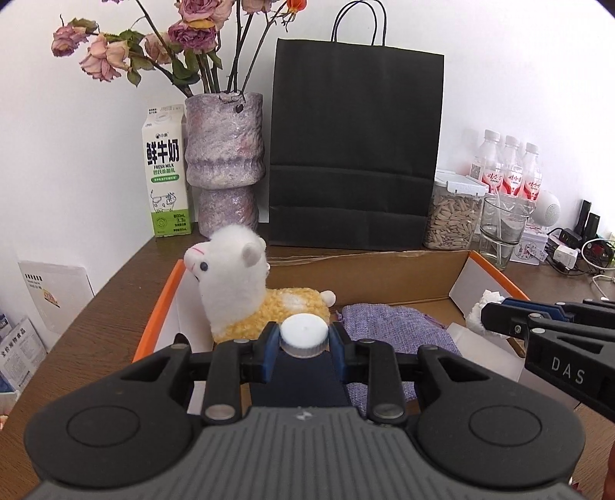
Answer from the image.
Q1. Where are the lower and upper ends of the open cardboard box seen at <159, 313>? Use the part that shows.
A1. <138, 366> and <183, 260>

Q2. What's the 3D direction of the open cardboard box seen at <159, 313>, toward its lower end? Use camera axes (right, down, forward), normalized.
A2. [0.13, 0.46, -0.88]

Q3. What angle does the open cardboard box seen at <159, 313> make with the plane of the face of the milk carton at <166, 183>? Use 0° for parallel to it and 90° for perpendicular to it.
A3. 84°

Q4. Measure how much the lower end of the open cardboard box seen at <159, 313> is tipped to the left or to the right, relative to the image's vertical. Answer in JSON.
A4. {"direction": "left", "degrees": 23}

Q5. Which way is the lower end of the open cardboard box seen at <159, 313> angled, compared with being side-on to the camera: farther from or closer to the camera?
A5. closer

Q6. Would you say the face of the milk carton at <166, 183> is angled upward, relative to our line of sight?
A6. nope

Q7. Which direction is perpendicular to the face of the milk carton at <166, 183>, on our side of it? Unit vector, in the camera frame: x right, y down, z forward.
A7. [0.23, 0.43, -0.87]

